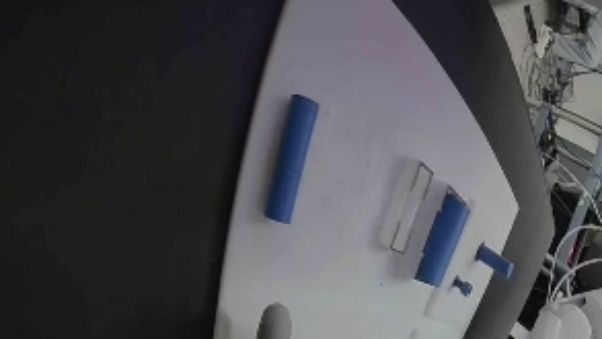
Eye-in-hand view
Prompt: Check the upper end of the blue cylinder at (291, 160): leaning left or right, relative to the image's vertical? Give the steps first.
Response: Ends: upper (306, 97); lower (277, 221)
Result: Right.

